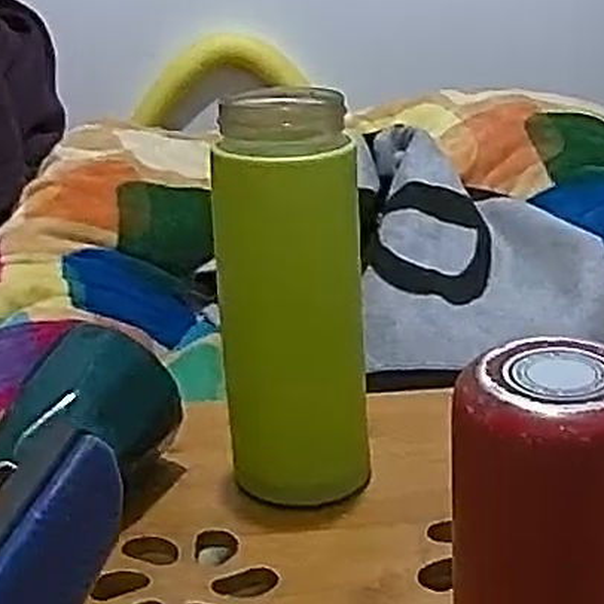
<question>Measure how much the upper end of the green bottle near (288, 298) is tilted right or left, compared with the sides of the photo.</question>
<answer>5° left.</answer>
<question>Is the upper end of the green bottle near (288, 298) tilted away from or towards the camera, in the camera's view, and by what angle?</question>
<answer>22° towards the camera.</answer>
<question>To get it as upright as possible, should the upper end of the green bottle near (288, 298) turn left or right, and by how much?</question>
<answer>Turn it 2° right.</answer>
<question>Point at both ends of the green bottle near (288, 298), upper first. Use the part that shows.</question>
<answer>(274, 87) and (311, 508)</answer>
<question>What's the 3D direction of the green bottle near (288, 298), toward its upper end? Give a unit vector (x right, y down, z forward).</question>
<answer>(-0.07, -0.93, -0.36)</answer>
